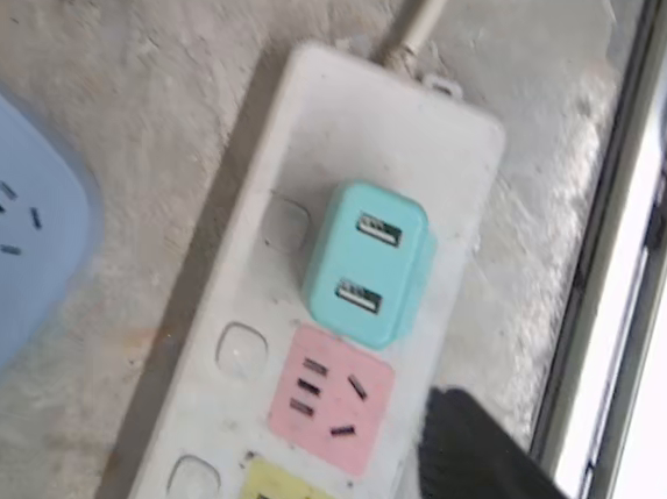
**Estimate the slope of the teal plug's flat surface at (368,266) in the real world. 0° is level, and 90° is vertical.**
2 degrees

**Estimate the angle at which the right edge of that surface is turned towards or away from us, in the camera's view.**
6 degrees away

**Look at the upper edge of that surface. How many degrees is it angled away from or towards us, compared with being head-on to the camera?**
3 degrees towards

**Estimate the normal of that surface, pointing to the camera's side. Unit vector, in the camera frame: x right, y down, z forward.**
(0.06, 0.04, -1.00)

